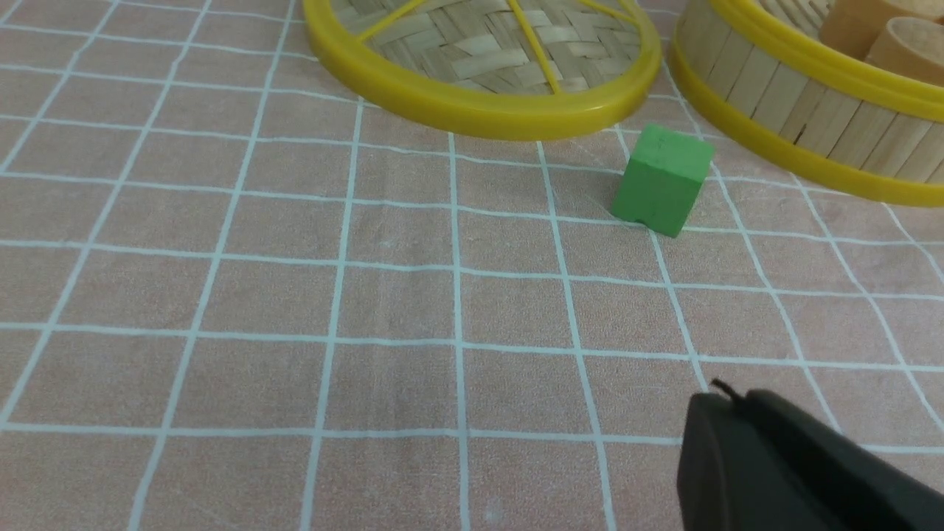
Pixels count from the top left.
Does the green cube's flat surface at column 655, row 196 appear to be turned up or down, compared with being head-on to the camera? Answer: down
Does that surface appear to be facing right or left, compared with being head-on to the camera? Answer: left
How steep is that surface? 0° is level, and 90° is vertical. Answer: 89°
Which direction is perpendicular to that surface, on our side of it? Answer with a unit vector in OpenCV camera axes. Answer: (-0.37, 0.61, -0.70)
